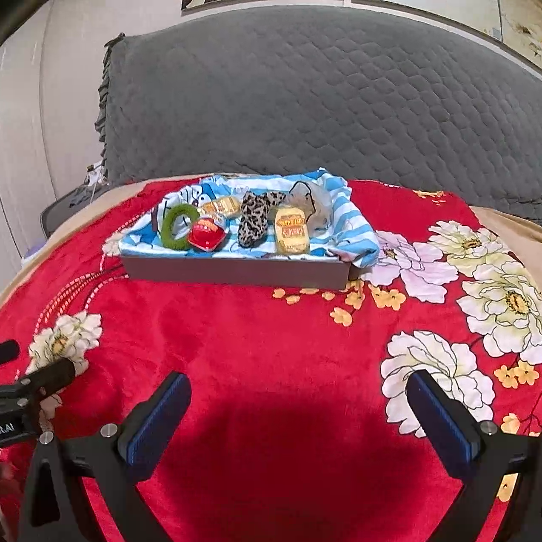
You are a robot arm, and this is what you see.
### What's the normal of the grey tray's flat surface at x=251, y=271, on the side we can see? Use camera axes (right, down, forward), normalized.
x=-0.18, y=0.53, z=-0.83

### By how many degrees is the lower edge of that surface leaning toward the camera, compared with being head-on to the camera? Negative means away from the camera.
-34

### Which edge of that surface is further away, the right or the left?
the left edge

